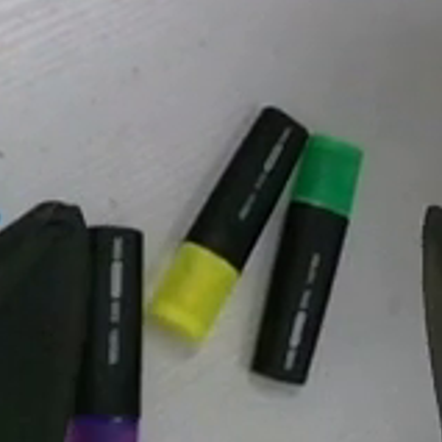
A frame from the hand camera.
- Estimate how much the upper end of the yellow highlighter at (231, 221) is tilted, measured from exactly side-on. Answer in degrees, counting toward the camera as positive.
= -22
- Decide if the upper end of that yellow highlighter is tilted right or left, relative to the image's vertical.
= Right
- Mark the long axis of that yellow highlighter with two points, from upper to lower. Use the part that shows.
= (290, 115) and (171, 330)
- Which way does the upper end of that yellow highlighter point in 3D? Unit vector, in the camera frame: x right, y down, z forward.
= (0.46, -0.81, 0.36)
